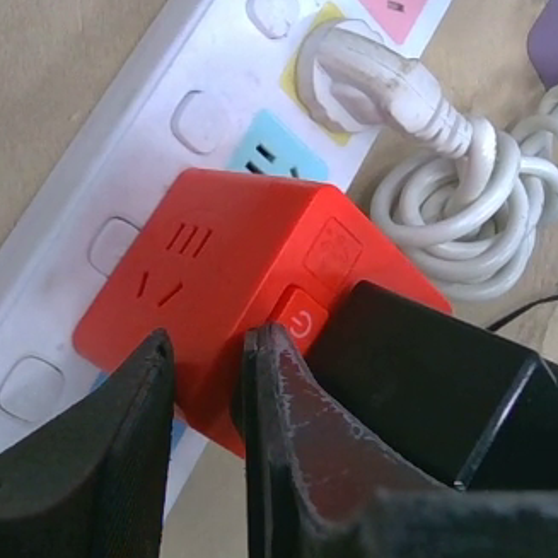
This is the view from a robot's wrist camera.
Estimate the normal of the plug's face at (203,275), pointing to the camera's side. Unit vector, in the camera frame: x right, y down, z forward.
(-0.63, -0.46, -0.62)
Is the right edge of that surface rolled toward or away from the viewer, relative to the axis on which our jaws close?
toward
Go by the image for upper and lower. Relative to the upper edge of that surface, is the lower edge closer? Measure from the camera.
yes
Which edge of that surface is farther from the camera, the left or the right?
left
